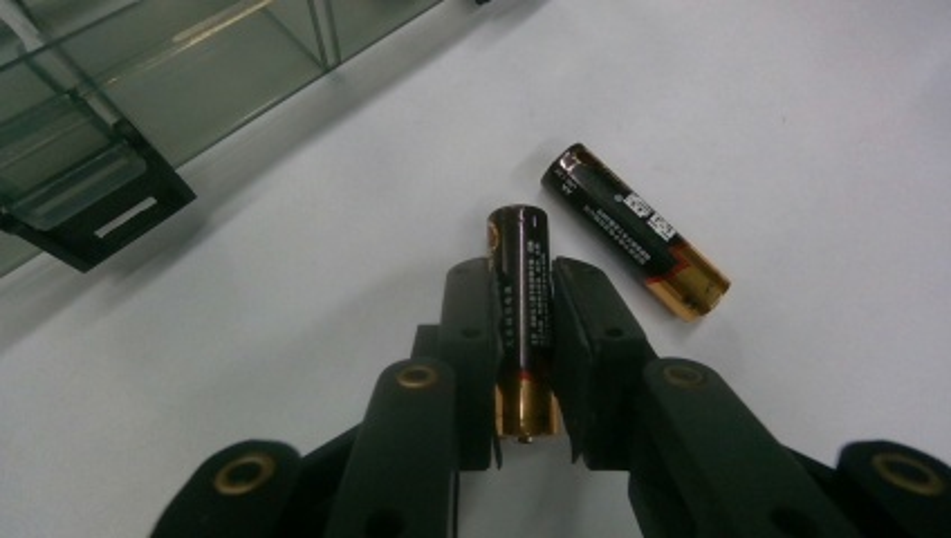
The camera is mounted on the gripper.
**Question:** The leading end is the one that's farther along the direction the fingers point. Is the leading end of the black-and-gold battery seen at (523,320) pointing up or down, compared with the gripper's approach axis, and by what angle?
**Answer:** up by 58 degrees

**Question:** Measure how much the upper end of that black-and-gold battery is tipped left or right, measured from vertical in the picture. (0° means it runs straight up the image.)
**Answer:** left by 2 degrees

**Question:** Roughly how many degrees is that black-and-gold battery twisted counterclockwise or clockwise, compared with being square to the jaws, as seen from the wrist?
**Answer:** counterclockwise by 1 degree

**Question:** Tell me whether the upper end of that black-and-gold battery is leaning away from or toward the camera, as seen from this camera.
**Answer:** away

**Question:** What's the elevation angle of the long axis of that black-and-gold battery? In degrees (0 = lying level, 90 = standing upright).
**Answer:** 3 degrees

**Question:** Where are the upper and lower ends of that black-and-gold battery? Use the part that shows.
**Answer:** (519,206) and (528,440)

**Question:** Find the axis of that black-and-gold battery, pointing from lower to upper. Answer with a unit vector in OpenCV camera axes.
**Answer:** [-0.02, -0.97, 0.24]

